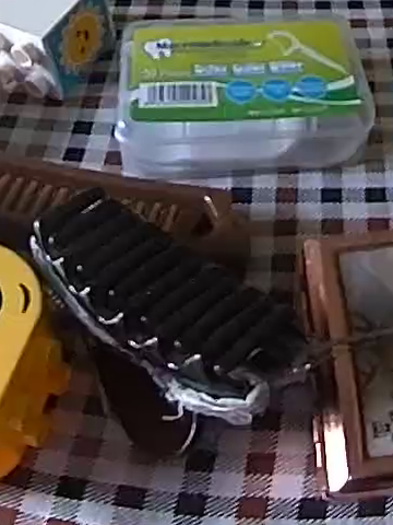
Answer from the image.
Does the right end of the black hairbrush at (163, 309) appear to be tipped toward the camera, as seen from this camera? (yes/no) yes
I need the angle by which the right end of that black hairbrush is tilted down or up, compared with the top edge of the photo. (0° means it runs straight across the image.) down by 36 deg
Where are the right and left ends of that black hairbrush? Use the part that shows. (289, 394) and (43, 213)
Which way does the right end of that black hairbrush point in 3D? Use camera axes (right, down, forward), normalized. (0.71, 0.50, -0.49)
